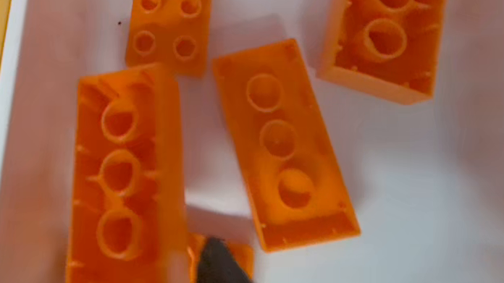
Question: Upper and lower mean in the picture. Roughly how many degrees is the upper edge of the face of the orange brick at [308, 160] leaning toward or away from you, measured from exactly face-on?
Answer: 0 deg

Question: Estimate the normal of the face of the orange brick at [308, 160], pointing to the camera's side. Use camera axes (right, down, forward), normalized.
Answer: x=0.01, y=-0.03, z=-1.00

